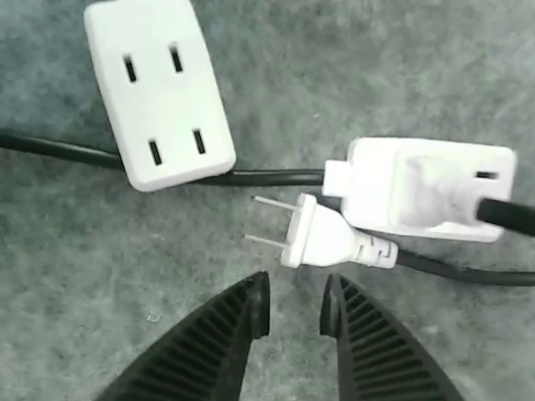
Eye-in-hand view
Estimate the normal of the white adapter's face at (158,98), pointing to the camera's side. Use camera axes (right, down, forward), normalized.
x=0.11, y=0.02, z=-0.99
